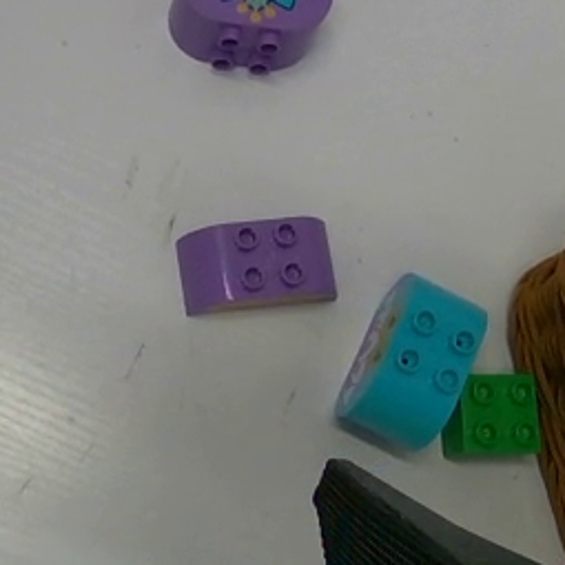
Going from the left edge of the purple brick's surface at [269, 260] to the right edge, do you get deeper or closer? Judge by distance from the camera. Deeper.
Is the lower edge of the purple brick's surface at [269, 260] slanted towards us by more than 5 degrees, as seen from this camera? Yes.
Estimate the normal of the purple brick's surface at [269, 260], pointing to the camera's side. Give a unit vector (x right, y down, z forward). [0.32, -0.23, -0.92]
